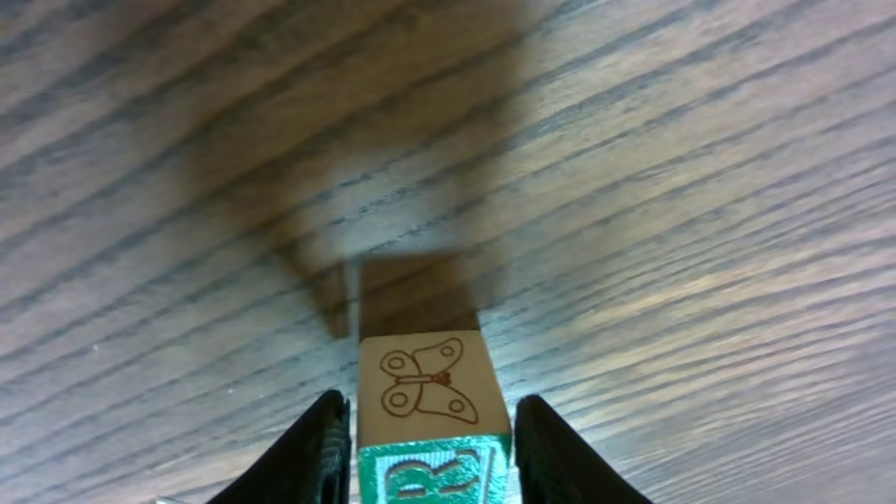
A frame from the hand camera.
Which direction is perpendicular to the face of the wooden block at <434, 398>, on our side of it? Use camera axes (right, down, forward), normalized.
(0.05, -0.81, -0.59)
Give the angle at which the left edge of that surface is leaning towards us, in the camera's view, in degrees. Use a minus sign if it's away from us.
2
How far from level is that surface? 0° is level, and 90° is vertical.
84 degrees
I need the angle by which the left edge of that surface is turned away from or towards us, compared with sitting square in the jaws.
2 degrees towards
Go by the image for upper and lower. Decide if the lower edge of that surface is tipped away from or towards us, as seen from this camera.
towards
